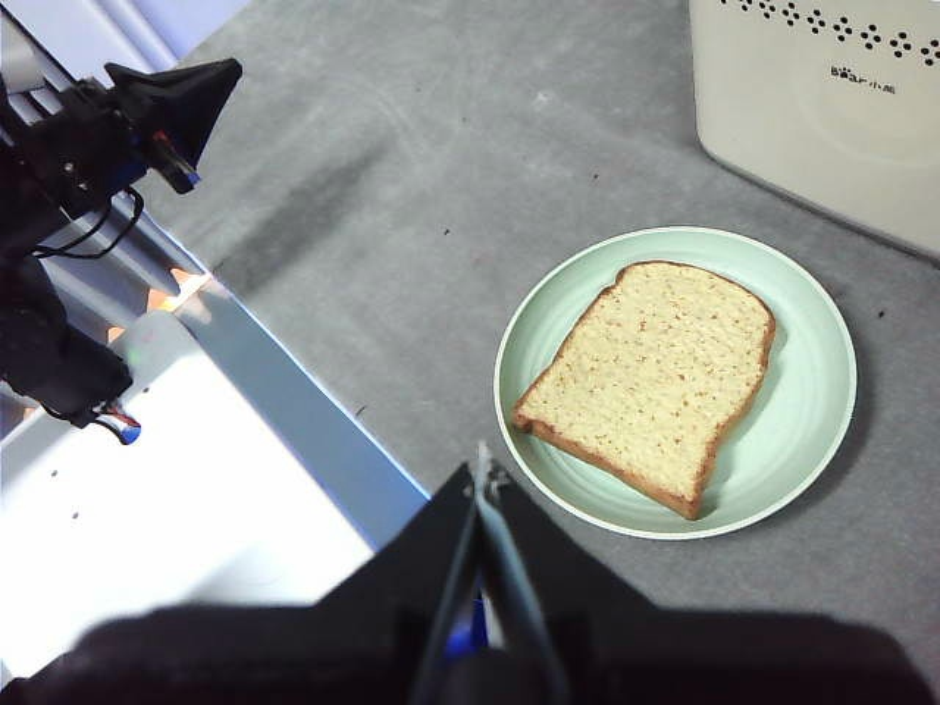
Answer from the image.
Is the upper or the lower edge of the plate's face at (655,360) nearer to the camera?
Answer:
The lower edge.
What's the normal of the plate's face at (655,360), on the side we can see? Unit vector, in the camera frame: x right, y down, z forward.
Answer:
x=-0.27, y=-0.49, z=-0.83
